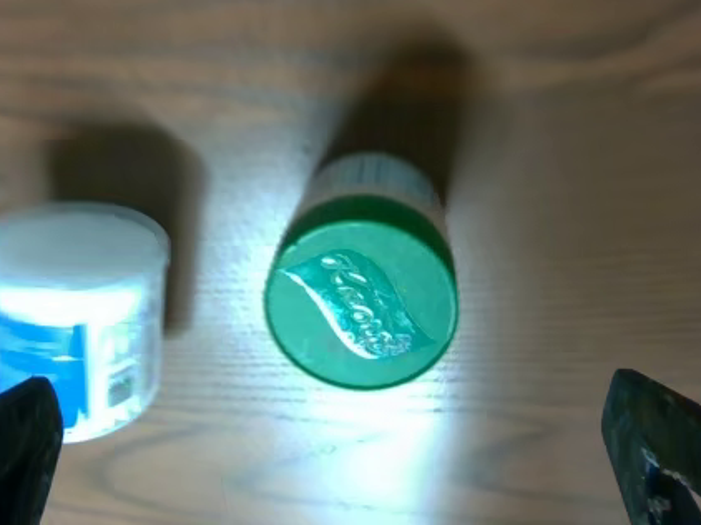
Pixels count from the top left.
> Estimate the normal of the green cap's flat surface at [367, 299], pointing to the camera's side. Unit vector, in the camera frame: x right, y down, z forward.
[-0.04, 0.33, -0.94]
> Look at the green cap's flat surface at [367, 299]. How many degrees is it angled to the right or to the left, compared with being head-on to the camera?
1 degree to the left
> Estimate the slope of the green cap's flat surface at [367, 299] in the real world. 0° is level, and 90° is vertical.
7 degrees
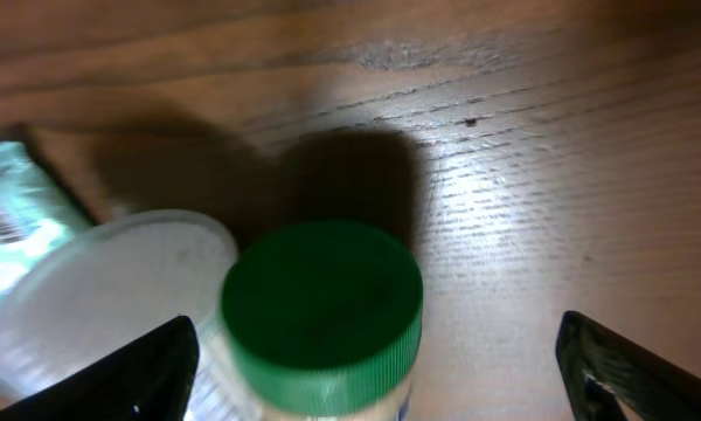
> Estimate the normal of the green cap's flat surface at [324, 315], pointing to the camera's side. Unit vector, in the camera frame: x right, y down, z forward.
[-0.05, -0.77, -0.64]
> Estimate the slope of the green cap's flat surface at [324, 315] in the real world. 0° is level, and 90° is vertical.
88 degrees
